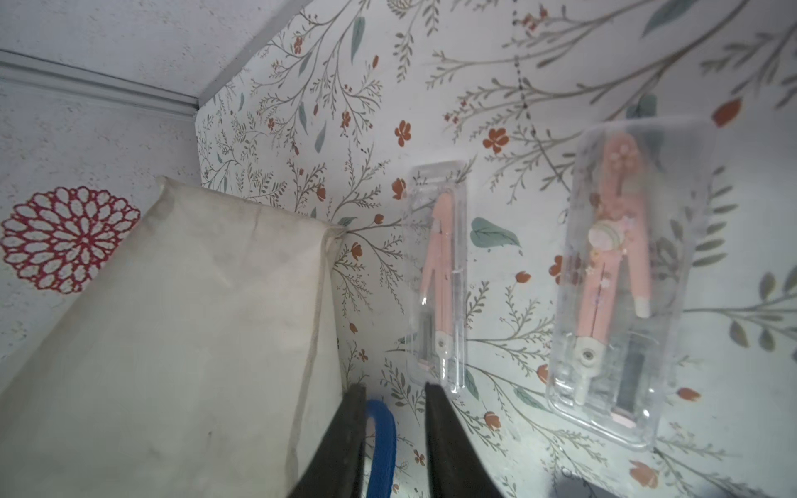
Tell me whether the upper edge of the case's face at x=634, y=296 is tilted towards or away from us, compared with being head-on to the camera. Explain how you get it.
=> Normal (right, down, forward): x=-0.63, y=0.12, z=-0.77
Result: towards
